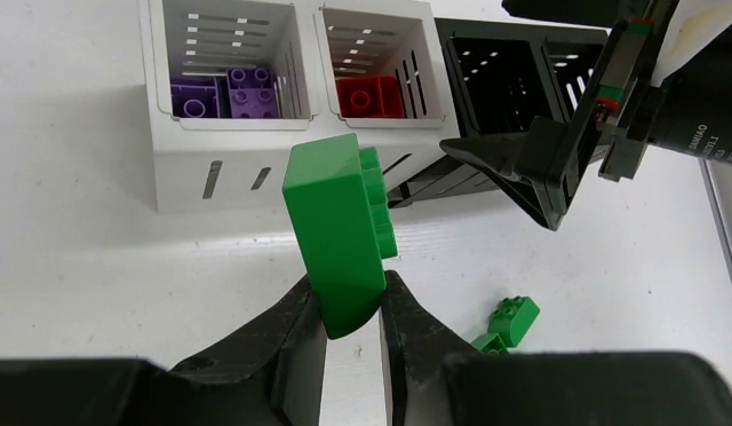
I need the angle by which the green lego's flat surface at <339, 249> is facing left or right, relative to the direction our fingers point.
Right by 2°.
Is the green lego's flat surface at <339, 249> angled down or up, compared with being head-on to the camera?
Down.
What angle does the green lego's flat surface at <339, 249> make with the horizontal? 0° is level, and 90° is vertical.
47°.
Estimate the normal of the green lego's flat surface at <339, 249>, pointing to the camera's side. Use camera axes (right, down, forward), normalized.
(0.02, 0.46, -0.89)
